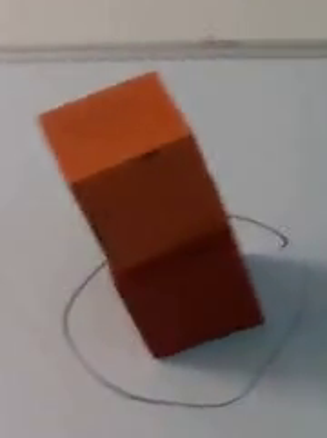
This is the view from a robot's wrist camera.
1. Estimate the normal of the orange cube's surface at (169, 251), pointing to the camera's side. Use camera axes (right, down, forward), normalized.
x=0.23, y=0.56, z=-0.80
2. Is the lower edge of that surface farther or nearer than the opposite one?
Farther
